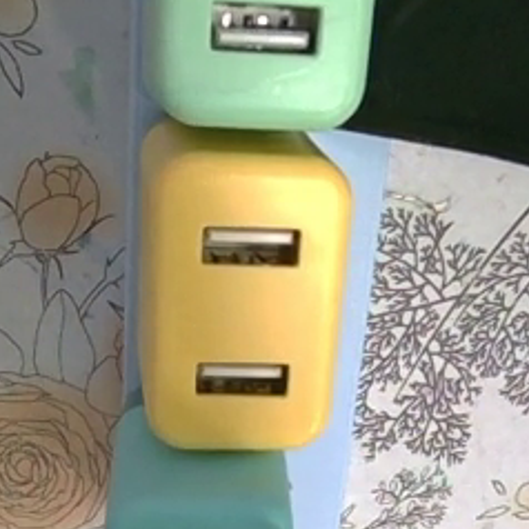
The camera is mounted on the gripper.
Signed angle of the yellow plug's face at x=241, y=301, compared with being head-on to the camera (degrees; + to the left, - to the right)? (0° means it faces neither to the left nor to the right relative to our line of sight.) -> -4
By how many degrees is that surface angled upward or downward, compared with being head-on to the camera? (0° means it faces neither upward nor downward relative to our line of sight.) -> 15 deg downward
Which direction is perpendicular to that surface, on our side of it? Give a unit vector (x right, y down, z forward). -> x=0.10, y=0.22, z=-0.97
